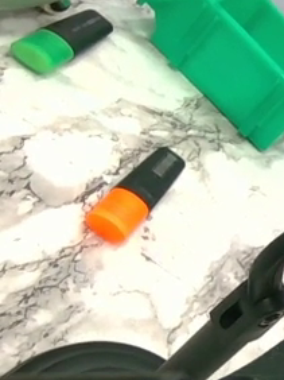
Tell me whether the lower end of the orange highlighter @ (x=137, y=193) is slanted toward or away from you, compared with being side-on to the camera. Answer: Toward
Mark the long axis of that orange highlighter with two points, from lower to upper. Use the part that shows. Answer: (x=98, y=235) and (x=174, y=153)
